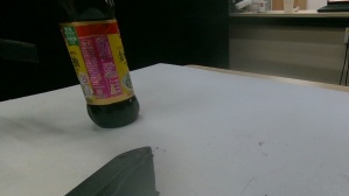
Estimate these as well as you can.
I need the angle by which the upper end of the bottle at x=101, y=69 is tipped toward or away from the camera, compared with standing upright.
away by 1 degree
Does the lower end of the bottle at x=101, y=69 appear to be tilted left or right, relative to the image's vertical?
right
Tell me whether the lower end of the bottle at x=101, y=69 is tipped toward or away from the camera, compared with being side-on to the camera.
away
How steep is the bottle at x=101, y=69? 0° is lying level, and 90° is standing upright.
87 degrees
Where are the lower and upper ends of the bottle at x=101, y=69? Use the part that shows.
x=116, y=127 and x=83, y=0
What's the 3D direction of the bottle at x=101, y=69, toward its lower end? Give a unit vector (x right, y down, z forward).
x=0.12, y=0.95, z=0.27
